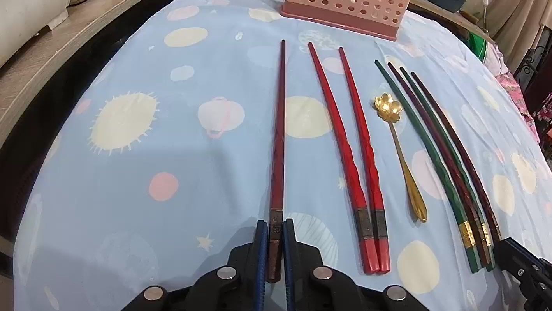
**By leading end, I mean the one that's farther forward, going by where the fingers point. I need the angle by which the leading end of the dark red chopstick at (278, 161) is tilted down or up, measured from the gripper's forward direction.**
up by 40°

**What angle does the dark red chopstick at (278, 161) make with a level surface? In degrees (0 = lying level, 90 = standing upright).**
1°

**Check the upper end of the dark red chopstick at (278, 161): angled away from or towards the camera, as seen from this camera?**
away

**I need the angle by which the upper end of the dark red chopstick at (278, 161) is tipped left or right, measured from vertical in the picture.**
right by 2°

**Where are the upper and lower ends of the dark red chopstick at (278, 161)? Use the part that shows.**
(282, 39) and (273, 283)

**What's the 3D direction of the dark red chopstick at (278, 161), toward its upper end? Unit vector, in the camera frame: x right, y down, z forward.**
x=0.04, y=-0.80, z=0.59

